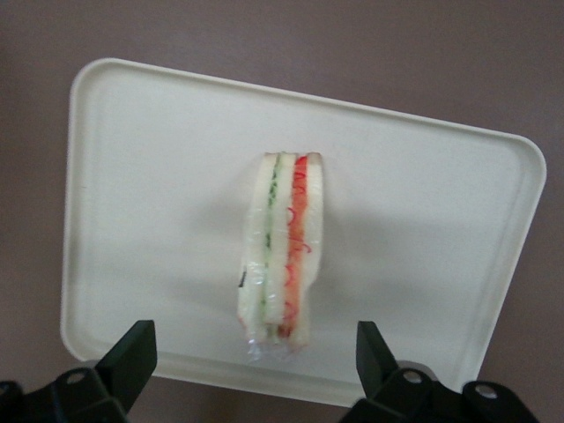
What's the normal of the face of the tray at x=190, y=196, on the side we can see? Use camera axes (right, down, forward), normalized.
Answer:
[-0.01, 0.20, -0.98]
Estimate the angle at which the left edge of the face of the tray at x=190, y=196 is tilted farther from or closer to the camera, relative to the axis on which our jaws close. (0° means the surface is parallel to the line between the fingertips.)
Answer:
farther by 1 degree
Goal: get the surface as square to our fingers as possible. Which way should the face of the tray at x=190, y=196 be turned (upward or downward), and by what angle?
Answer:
turn it up by 3 degrees
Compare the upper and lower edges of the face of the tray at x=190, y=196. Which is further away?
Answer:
lower
